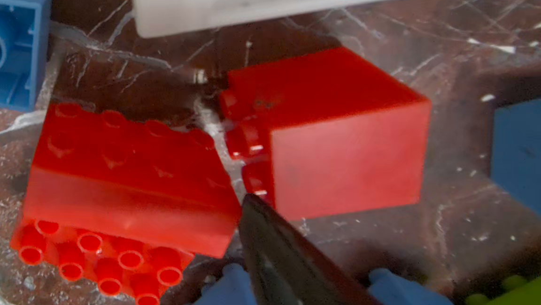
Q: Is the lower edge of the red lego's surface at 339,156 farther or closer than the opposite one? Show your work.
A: Normal (right, down, forward): [0.37, 0.61, -0.70]
Result: Farther.
